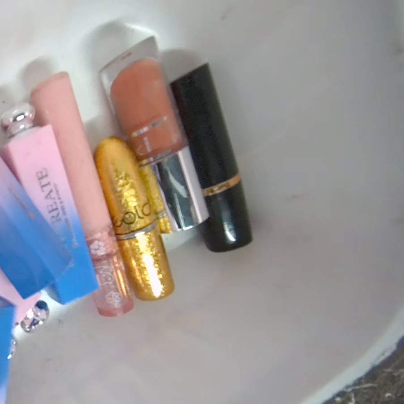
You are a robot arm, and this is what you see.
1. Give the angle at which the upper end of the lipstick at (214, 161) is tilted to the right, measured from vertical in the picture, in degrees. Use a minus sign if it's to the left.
-16
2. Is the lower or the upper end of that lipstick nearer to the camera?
The upper end
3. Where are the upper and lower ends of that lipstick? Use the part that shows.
(189, 72) and (238, 248)
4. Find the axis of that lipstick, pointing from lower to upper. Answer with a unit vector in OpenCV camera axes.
x=-0.28, y=-0.91, z=-0.32
